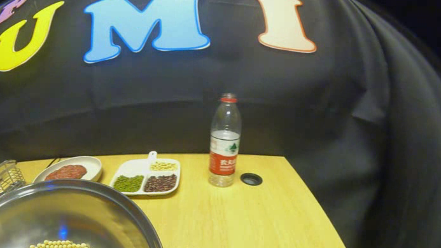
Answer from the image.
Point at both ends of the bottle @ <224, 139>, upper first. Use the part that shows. <229, 93> and <218, 186>
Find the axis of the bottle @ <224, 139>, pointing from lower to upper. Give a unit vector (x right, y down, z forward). (0.09, -0.99, -0.08)
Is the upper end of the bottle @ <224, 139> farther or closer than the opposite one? closer
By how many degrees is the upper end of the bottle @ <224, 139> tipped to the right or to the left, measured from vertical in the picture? right by 6°
